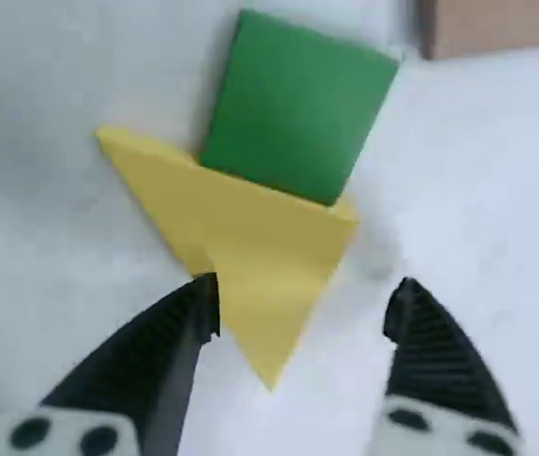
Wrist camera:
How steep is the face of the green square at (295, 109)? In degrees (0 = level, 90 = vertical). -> 3°.
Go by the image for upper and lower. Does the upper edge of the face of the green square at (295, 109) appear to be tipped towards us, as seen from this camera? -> Yes.
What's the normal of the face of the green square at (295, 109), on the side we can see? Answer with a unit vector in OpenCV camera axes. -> [-0.06, 0.46, -0.88]
